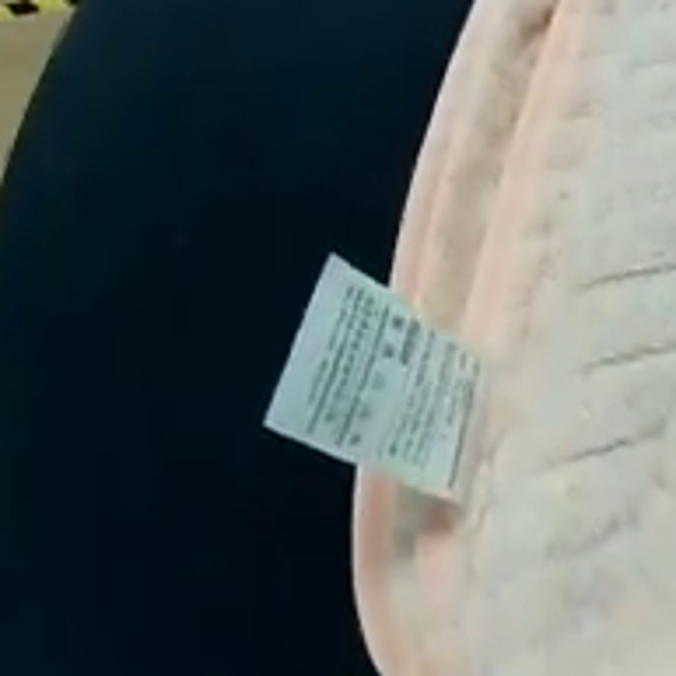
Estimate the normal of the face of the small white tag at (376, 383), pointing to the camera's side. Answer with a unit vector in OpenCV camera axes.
[0.68, -0.08, -0.73]

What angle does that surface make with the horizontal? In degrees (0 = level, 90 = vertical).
62°

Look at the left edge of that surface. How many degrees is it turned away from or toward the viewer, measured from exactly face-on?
46° toward the viewer

